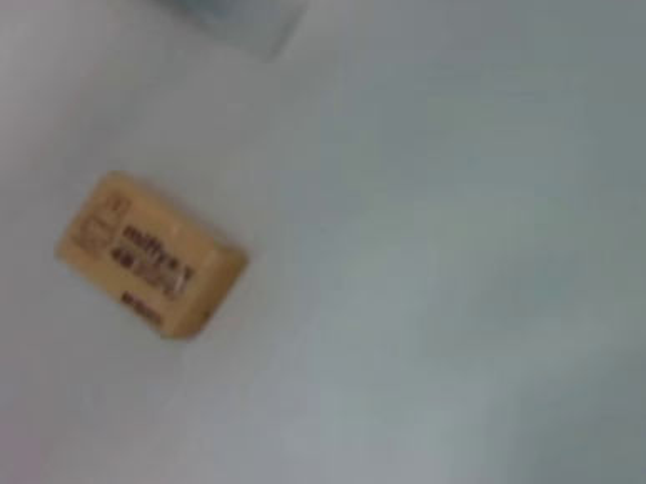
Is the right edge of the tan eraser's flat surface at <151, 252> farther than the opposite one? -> no
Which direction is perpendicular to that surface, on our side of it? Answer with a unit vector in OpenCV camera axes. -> [-0.34, -0.13, -0.93]
